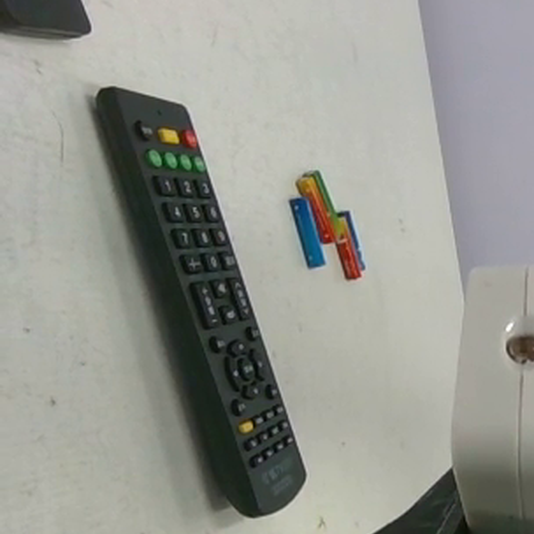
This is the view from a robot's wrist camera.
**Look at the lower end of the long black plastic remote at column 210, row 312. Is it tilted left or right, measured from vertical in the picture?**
right

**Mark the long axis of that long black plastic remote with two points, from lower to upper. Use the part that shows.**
column 276, row 510 and column 135, row 85

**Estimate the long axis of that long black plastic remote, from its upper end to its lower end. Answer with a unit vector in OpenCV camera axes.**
x=0.25, y=0.97, z=-0.03

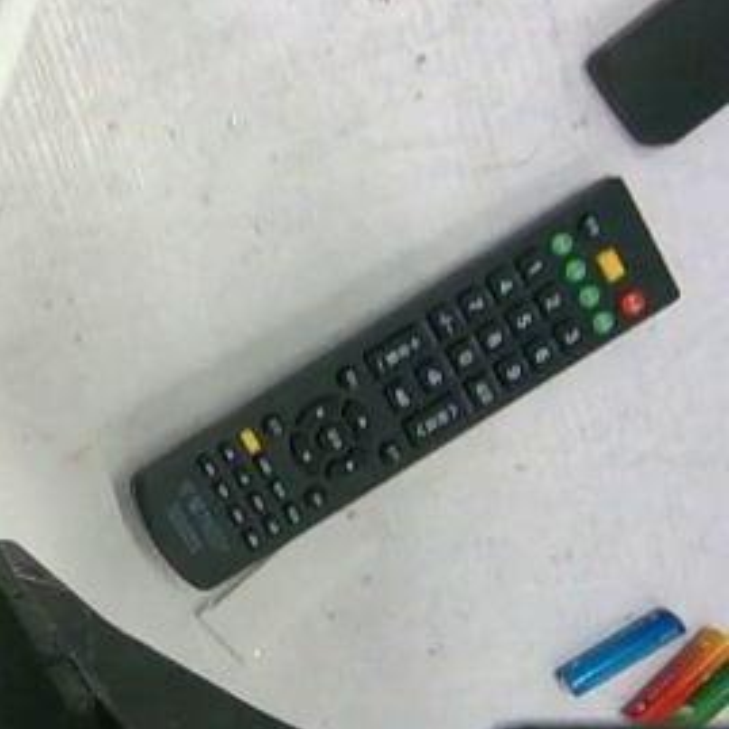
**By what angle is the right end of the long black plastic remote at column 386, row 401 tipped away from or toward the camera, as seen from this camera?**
away from the camera by 19°

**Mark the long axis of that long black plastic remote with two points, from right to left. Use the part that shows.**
column 664, row 231 and column 155, row 543

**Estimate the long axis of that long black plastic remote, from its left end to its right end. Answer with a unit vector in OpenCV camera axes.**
x=0.79, y=-0.53, z=0.32

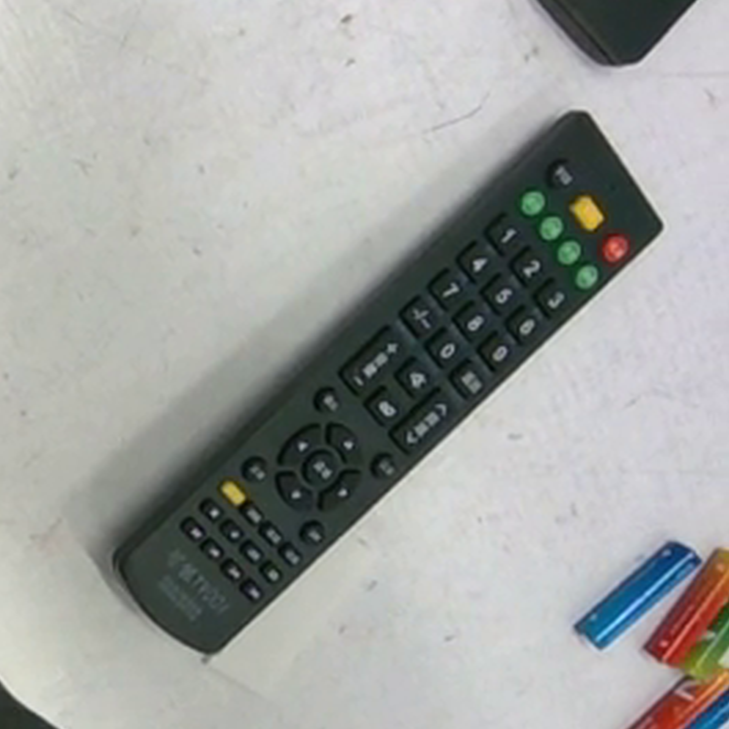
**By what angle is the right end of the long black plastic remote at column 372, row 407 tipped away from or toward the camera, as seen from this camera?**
away from the camera by 14°

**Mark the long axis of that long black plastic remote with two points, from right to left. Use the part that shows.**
column 636, row 150 and column 154, row 619

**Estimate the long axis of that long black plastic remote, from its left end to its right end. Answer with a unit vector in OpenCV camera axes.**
x=0.66, y=-0.71, z=0.25

